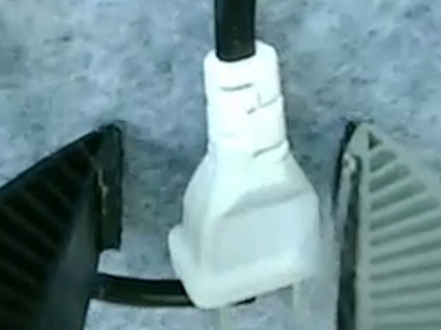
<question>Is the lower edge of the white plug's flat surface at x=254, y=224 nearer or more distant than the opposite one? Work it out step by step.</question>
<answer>Normal (right, down, forward): x=0.27, y=0.50, z=-0.82
Result: more distant</answer>
